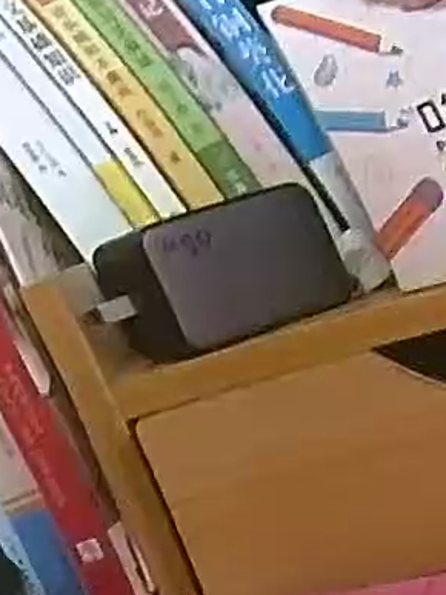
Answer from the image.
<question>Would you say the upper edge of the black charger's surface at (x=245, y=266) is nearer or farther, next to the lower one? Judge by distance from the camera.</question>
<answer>farther</answer>
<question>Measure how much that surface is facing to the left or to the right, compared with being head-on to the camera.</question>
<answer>right by 17 deg</answer>
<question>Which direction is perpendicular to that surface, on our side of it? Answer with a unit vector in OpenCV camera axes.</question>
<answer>x=0.25, y=-0.37, z=-0.90</answer>
